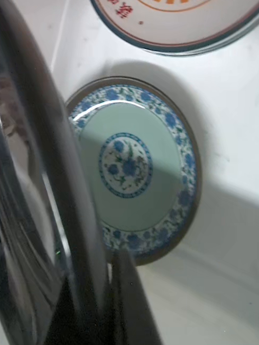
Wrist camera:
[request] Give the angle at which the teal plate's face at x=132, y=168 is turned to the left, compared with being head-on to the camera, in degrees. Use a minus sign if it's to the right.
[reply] 26
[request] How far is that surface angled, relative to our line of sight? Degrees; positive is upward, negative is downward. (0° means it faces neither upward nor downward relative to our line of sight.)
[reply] -7
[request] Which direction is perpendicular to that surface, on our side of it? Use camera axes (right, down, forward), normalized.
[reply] [-0.44, 0.12, -0.89]
